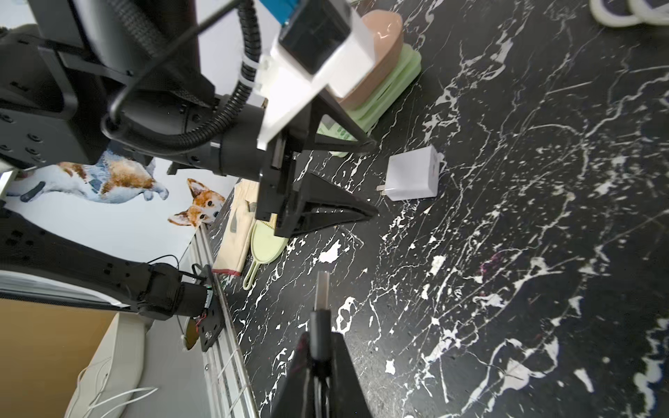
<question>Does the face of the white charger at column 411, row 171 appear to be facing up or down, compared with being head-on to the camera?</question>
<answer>up</answer>
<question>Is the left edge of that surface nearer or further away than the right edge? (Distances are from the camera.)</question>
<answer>further away</answer>
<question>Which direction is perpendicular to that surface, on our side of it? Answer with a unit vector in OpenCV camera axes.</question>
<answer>(-0.63, -0.40, -0.66)</answer>
